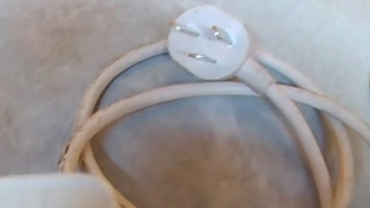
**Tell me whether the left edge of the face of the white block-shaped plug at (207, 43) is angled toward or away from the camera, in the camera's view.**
away from the camera

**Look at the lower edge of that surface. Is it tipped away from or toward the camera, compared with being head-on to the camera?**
toward the camera

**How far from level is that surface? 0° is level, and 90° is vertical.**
33°

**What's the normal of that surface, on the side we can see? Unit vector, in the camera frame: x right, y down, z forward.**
[-0.21, -0.08, -0.97]

